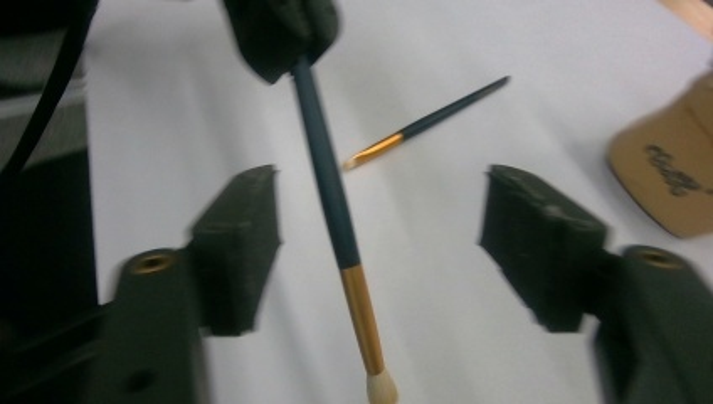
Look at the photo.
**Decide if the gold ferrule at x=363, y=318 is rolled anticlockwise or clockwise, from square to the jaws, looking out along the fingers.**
Anticlockwise.

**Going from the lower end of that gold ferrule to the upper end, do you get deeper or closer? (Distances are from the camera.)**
Closer.

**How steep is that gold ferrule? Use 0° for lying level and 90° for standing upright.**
38°.

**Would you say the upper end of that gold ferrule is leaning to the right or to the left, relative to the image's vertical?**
Left.

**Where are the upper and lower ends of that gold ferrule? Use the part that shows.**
x=349, y=267 and x=377, y=374

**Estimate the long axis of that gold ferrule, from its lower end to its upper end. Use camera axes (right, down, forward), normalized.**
x=-0.23, y=-0.96, z=-0.17

